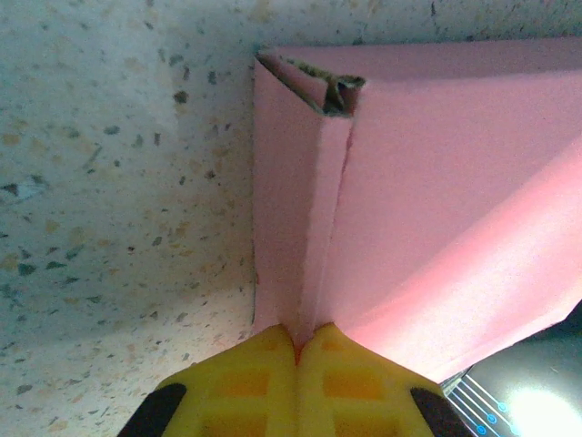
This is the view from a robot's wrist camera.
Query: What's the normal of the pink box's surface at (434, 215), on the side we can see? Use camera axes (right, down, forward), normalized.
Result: (0.43, 0.61, -0.66)
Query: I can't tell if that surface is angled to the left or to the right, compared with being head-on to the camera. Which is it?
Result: Right.
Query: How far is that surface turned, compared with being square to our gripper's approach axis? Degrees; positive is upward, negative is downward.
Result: -16
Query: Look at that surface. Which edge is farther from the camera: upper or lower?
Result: Lower.
